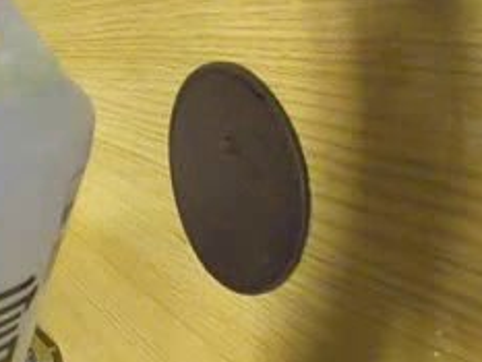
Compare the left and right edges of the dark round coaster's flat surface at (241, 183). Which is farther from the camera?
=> Left
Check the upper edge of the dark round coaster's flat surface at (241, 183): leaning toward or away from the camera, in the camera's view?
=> Toward
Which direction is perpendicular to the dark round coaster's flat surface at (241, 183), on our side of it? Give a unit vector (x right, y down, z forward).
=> x=-0.75, y=0.28, z=-0.60
